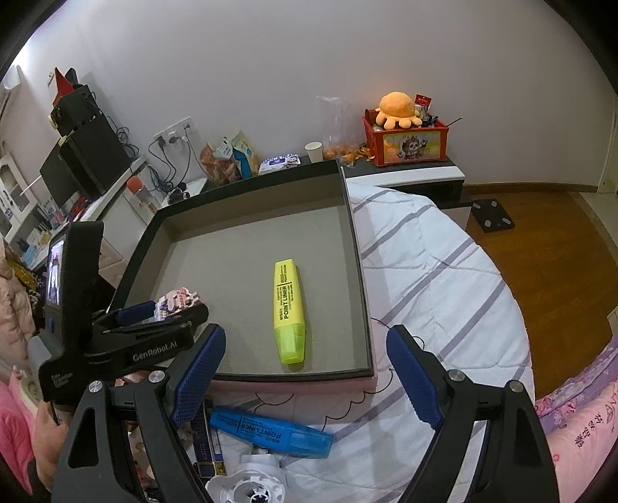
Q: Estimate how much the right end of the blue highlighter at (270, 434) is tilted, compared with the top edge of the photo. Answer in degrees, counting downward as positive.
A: 17
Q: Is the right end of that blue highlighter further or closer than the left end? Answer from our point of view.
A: Closer.
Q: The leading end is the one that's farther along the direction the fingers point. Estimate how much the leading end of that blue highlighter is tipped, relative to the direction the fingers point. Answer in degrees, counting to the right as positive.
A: -69
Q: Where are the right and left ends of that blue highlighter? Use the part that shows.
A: (332, 449) and (211, 411)
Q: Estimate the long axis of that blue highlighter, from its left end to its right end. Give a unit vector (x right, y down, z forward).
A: (0.94, -0.02, -0.34)
